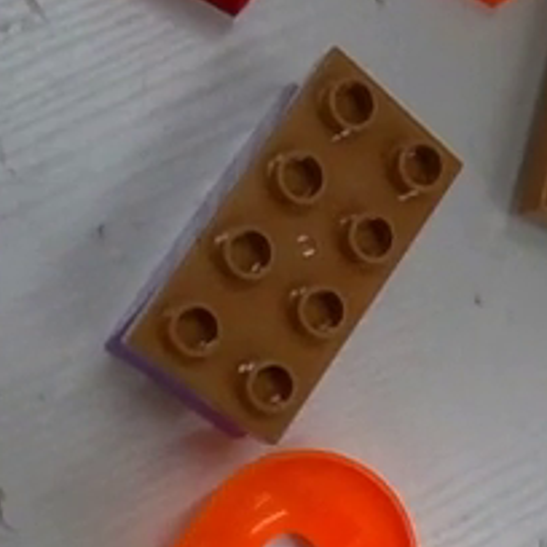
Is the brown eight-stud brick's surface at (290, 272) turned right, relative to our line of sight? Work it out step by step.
Normal (right, down, forward): [0.27, -0.11, -0.96]
Result: Yes.
